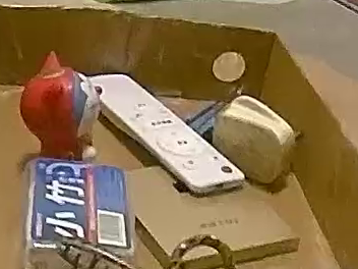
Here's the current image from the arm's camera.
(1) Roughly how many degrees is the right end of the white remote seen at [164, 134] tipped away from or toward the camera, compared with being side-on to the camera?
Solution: toward by 44°
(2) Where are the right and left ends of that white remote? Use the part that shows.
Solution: [231, 197] and [95, 74]
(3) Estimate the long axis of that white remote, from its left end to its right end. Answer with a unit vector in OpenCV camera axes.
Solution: [0.55, 0.49, -0.68]
